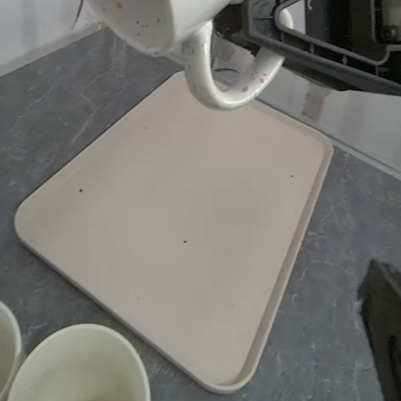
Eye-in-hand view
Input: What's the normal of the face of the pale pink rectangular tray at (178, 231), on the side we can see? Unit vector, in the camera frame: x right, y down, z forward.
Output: (0.20, -0.66, -0.72)
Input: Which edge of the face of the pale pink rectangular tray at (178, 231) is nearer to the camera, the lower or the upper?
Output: Lower.
